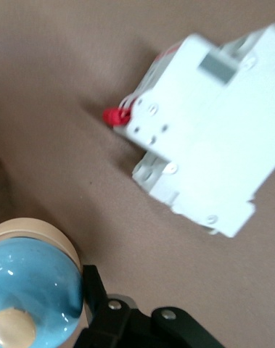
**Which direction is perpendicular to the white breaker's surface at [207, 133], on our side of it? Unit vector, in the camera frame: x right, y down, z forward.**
(0.24, 0.21, -0.95)

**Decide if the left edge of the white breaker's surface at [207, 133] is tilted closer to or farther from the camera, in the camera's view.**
closer to the camera

